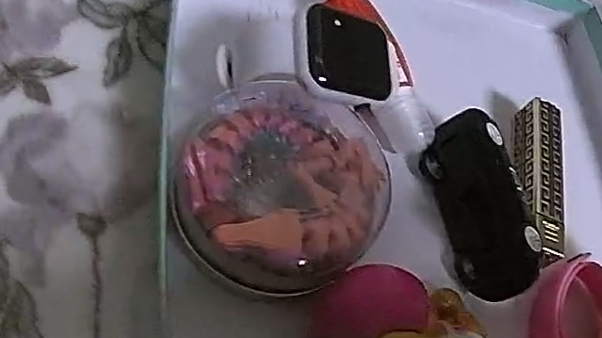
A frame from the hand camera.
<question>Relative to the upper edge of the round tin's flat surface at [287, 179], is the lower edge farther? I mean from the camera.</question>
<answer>no</answer>
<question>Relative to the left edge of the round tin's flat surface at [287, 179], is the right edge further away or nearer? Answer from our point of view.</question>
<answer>further away</answer>
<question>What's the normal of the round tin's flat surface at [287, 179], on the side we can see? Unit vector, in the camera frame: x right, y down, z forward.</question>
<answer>[0.27, -0.53, -0.81]</answer>
